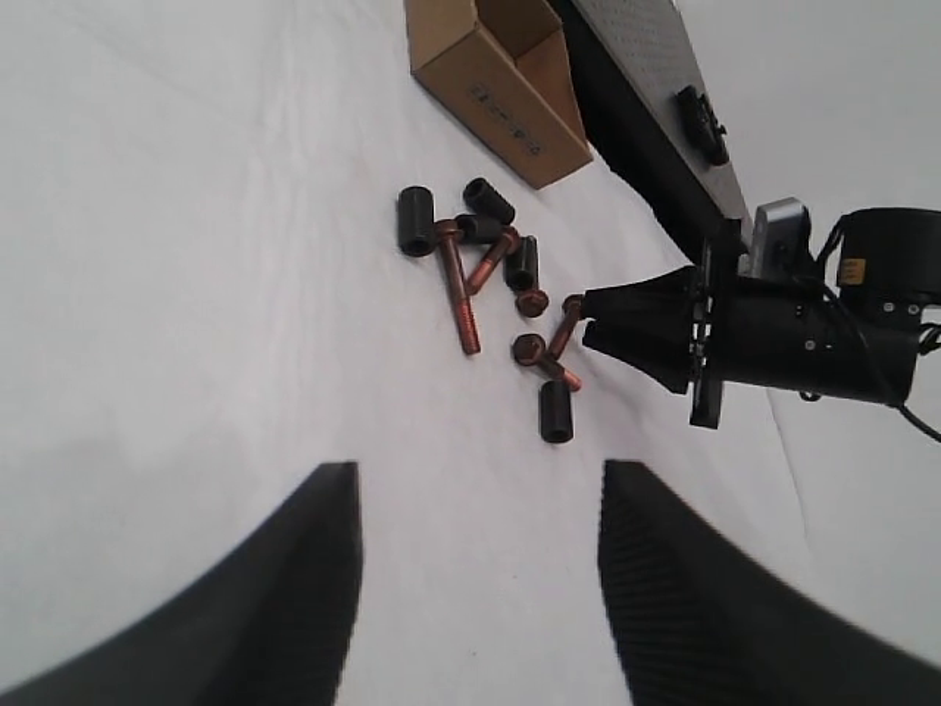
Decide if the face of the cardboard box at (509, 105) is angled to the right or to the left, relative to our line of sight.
to the right
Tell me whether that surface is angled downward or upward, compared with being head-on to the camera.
downward
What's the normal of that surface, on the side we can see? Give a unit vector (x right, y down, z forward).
x=0.11, y=0.87, z=-0.48
